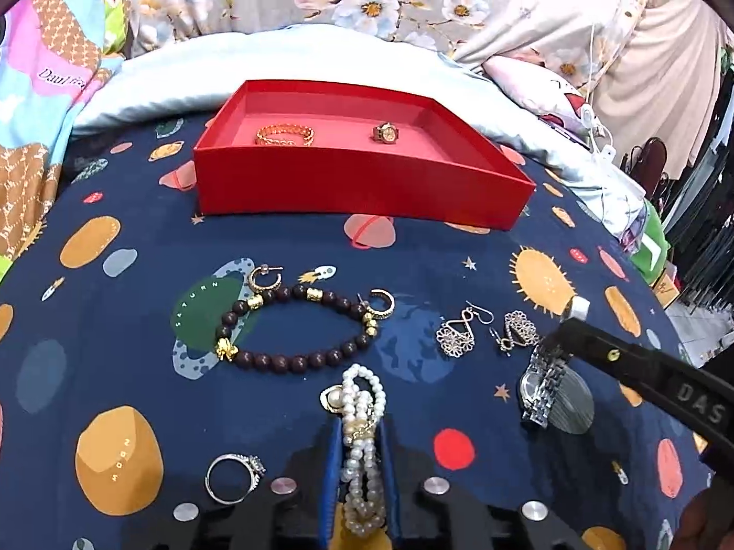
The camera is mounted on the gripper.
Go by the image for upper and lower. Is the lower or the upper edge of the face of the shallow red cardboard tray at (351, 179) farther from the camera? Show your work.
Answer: Normal (right, down, forward): x=0.17, y=0.74, z=-0.65
Result: Lower
